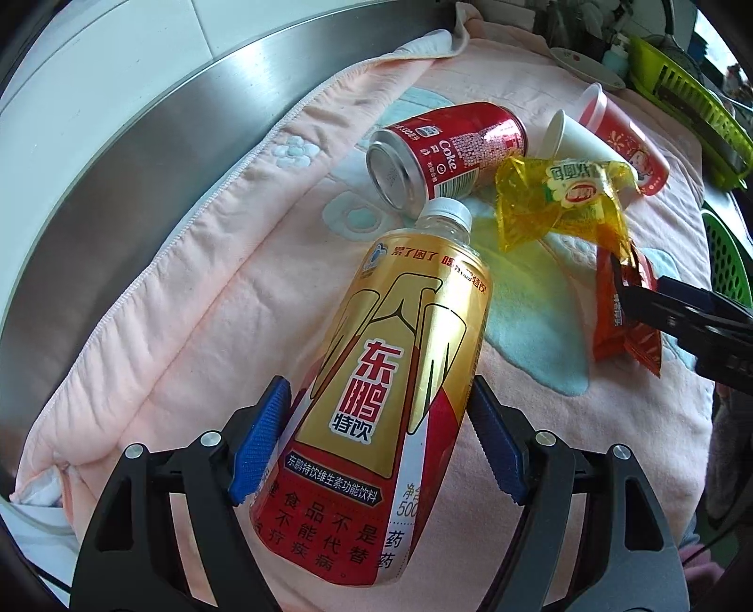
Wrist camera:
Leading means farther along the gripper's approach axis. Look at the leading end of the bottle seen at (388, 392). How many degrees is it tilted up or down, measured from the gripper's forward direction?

up by 47°

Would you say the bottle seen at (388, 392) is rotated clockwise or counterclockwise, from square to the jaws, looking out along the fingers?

clockwise

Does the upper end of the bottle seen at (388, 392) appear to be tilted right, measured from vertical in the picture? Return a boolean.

true

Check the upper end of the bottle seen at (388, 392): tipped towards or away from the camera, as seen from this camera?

away from the camera

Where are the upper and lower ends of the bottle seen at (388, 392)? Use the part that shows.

(454, 199) and (310, 574)

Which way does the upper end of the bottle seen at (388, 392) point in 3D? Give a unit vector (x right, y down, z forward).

x=0.36, y=-0.83, z=0.43

